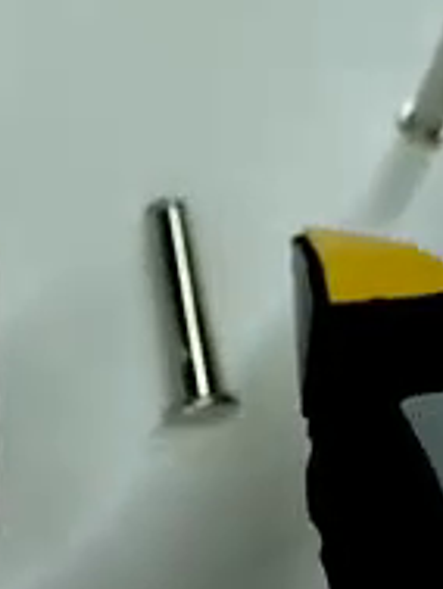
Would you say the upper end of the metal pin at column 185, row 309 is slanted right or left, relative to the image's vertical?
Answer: left
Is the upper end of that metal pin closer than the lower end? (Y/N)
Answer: N
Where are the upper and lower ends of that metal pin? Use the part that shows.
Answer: column 166, row 199 and column 204, row 417
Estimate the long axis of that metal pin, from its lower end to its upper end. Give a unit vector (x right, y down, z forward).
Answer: (-0.19, -0.91, 0.36)
